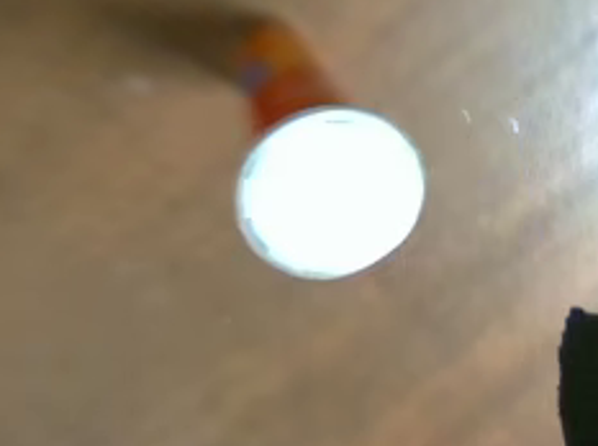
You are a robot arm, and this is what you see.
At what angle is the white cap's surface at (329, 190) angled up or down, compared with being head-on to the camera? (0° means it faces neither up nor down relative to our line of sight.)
down by 14 degrees
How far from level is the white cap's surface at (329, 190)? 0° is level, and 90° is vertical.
8 degrees
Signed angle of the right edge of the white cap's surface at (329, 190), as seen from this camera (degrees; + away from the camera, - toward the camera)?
14
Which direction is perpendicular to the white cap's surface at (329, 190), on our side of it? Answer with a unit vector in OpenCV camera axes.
x=0.20, y=0.27, z=-0.94
